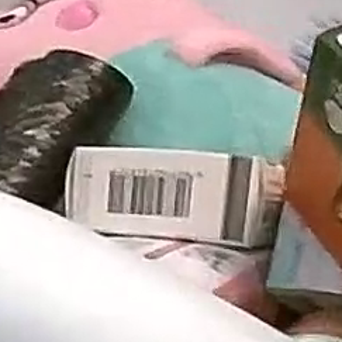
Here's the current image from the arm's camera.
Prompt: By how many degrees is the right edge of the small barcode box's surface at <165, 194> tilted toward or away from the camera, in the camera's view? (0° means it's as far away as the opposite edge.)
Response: Toward by 15 degrees.

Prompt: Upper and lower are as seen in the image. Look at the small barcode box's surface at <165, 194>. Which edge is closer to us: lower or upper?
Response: Lower.

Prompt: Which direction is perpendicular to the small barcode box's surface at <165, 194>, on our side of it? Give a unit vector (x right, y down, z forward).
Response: (-0.24, -0.22, -0.94)

